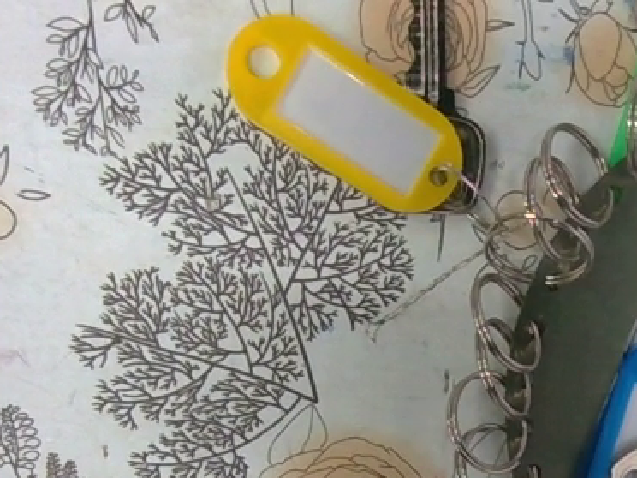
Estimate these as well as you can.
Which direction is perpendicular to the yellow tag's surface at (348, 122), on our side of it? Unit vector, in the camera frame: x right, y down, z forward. x=0.02, y=-0.03, z=-1.00
